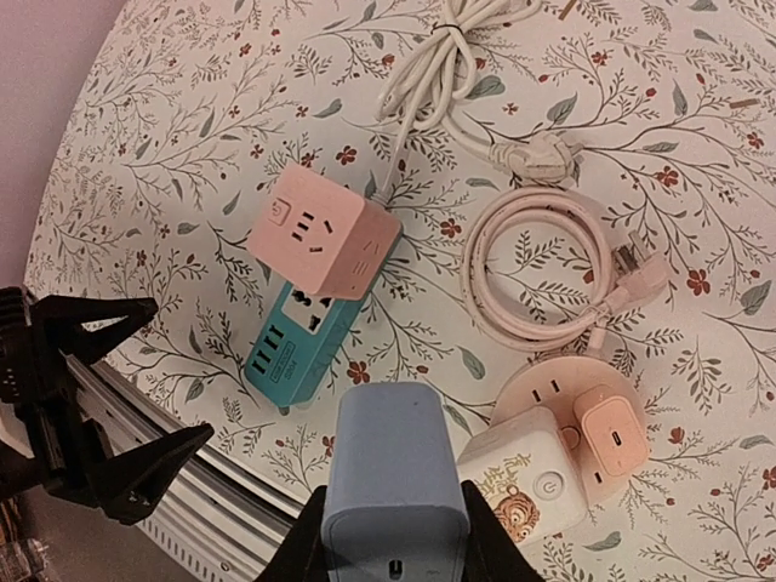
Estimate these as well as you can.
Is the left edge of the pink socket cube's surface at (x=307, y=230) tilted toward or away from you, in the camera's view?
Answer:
Away.
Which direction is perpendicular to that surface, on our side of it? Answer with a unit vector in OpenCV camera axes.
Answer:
(-0.34, -0.07, -0.94)
